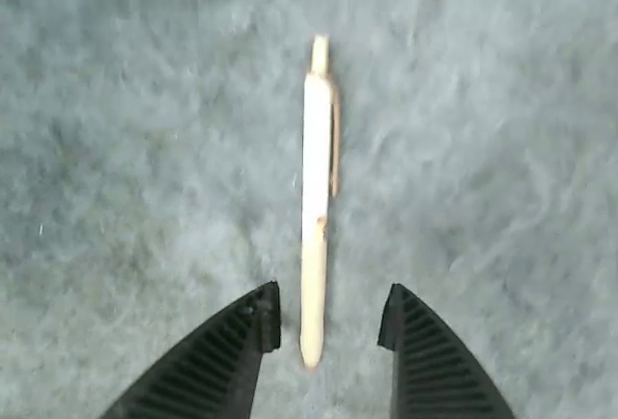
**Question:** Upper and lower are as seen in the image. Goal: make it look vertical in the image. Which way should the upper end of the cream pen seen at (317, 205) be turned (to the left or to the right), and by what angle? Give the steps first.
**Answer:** Ends: upper (325, 35); lower (310, 368)
Result: turn it 3° left

